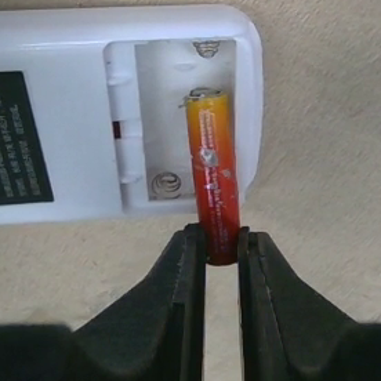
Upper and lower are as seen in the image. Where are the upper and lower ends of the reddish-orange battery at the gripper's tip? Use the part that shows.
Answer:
202,88 and 227,264
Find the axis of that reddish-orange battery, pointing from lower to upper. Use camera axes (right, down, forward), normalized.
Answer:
[-0.15, -0.95, -0.28]
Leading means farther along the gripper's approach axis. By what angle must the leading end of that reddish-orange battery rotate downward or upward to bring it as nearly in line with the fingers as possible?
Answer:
Turn it down by 55 degrees
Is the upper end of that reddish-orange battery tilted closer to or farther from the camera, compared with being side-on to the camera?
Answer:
Closer
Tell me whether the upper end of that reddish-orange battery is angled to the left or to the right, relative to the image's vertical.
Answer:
Left
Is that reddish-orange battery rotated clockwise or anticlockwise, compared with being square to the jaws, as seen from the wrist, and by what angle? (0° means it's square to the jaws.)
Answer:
Anticlockwise by 9 degrees
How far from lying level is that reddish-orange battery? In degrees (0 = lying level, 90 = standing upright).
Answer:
18 degrees
